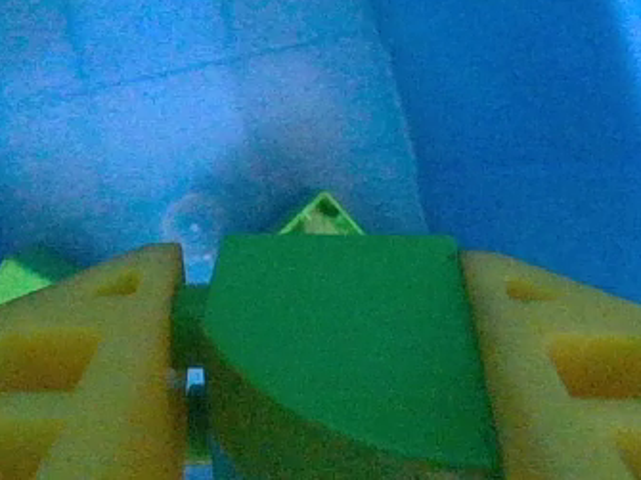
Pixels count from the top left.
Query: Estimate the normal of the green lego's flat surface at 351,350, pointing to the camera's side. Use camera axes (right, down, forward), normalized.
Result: x=0.00, y=-0.79, z=-0.61
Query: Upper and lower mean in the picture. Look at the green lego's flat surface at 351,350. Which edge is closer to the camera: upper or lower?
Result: lower
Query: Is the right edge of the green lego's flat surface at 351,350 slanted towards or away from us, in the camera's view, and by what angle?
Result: 2 deg away
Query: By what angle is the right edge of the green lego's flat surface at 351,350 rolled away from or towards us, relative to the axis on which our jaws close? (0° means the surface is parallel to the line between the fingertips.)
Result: 0 deg
